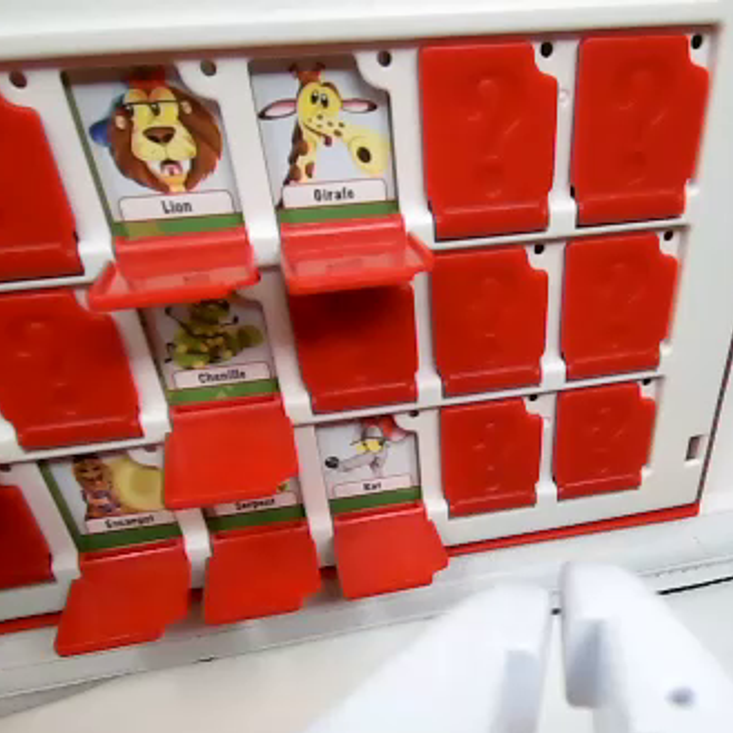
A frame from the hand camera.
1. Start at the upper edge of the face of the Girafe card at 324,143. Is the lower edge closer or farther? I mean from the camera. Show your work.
Normal (right, down, forward): [0.18, 0.52, -0.83]
Result: farther
